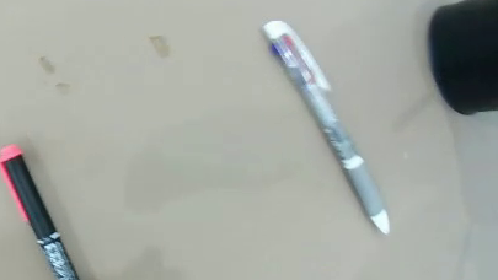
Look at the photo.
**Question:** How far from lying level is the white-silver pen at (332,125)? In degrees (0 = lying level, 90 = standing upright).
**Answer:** 1 deg

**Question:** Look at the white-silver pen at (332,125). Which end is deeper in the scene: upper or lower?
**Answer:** The lower end

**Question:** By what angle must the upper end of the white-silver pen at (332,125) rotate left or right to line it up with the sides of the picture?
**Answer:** Turn it right by 29 deg

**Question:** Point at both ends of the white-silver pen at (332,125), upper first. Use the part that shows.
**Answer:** (269,22) and (385,234)

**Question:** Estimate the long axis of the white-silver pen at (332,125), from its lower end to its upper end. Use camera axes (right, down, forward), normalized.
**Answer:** [-0.52, -0.84, -0.18]

